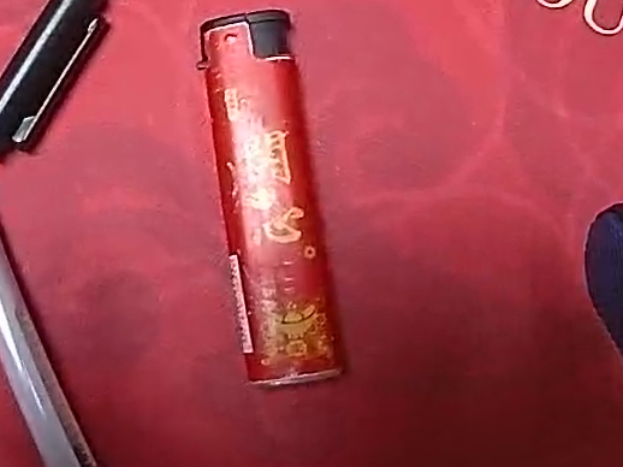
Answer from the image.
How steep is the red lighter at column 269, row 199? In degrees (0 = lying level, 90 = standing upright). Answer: 1 degree
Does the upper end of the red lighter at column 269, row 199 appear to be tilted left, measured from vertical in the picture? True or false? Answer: True
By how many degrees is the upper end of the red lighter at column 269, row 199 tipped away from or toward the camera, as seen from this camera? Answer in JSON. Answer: {"direction": "away", "degrees": 6}
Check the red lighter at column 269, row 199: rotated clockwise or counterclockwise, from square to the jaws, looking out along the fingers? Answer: Counterclockwise
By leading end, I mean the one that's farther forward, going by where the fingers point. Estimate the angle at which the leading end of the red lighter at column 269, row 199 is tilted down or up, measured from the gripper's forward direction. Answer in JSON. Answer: {"direction": "up", "degrees": 53}
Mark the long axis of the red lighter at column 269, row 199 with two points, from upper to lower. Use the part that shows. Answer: column 242, row 12 and column 298, row 385
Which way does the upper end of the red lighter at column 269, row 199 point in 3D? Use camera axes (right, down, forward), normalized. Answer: (-0.16, -0.99, 0.05)
